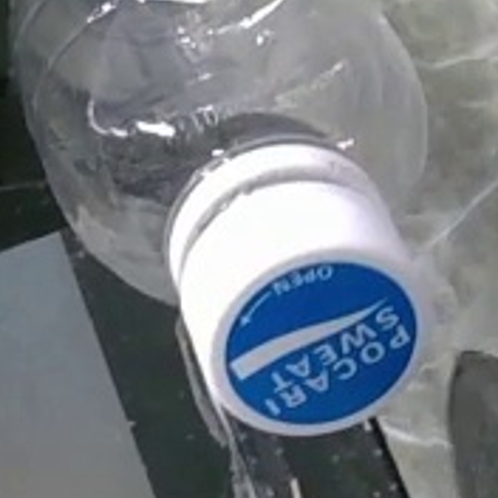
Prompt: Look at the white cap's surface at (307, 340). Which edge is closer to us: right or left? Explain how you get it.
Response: Normal (right, down, forward): (0.16, 0.47, -0.87)
Result: left

